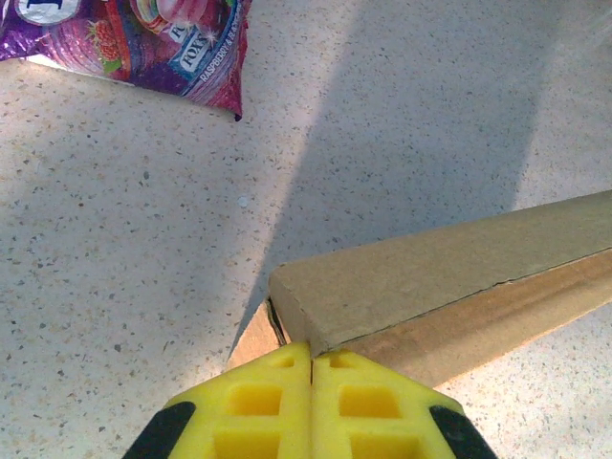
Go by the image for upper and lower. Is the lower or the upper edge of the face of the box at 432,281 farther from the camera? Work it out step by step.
Normal (right, down, forward): x=0.04, y=-0.93, z=-0.37
Result: upper

